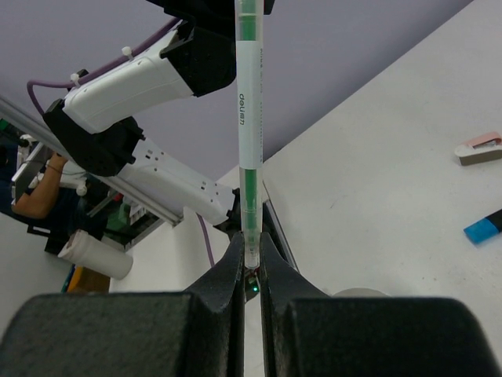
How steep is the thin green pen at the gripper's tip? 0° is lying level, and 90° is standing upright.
48 degrees
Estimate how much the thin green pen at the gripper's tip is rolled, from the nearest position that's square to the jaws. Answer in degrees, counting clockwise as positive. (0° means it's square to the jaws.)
-1
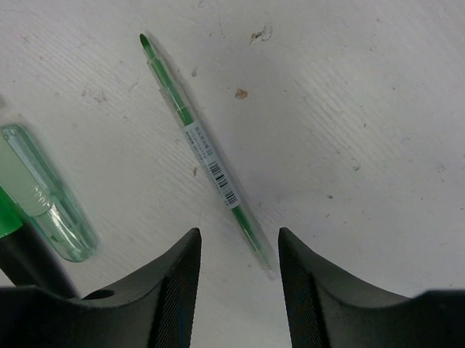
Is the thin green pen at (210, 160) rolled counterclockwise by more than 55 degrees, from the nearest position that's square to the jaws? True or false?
false
